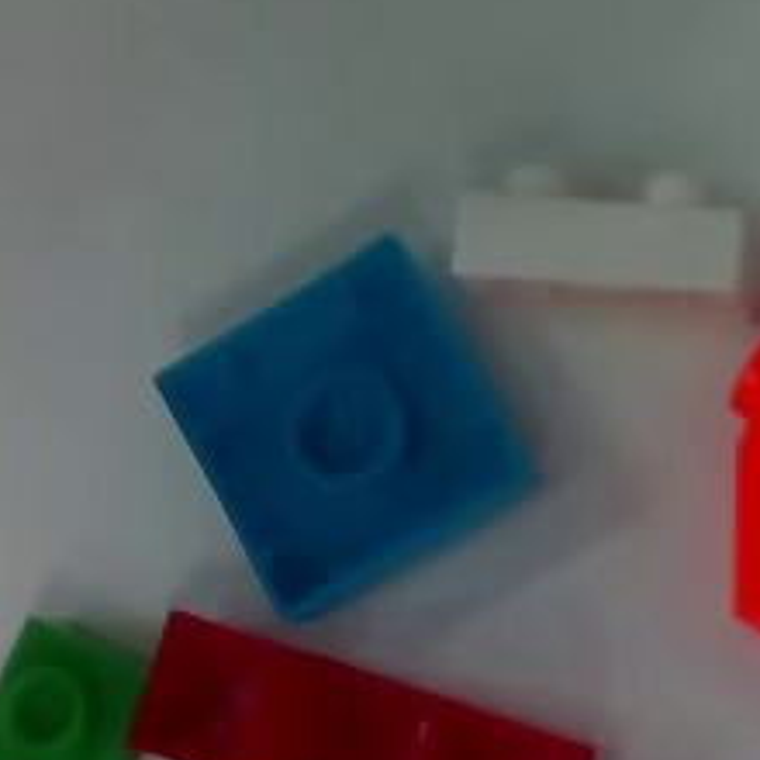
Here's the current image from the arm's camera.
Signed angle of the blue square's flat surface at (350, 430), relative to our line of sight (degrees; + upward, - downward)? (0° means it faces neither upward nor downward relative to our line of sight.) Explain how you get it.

Normal (right, down, forward): (-0.27, -0.15, -0.95)
Result: 7

